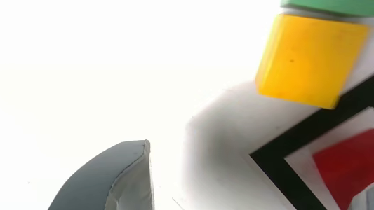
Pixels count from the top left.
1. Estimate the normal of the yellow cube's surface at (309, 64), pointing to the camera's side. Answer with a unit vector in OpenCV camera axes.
(-0.15, 0.24, -0.96)
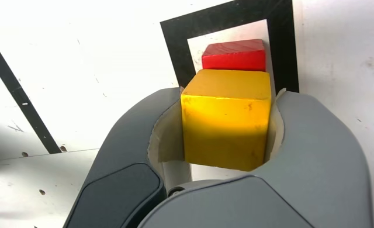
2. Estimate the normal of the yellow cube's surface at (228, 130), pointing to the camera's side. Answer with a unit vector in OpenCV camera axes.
(-0.26, 0.33, -0.91)
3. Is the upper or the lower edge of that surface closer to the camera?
Upper.
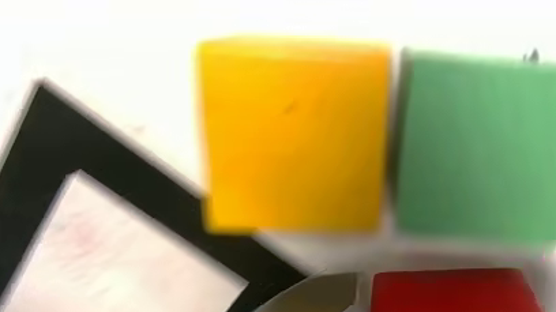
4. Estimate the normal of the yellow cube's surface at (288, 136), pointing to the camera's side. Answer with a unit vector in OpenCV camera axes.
(-0.11, 0.18, -0.98)
